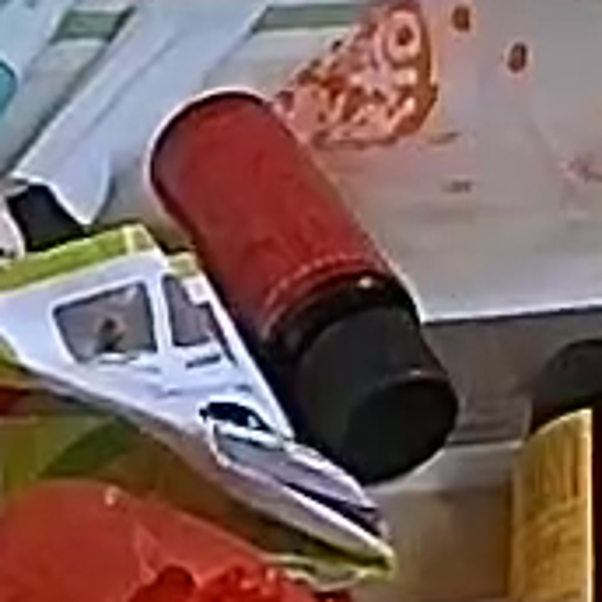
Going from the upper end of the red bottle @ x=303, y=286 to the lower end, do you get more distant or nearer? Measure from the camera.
Nearer.
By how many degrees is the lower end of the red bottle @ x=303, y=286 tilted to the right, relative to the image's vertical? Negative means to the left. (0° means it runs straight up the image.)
33
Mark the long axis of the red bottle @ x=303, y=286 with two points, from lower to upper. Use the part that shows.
x=419, y=467 and x=187, y=105
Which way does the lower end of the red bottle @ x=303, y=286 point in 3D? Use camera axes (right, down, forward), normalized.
[0.40, 0.63, -0.67]
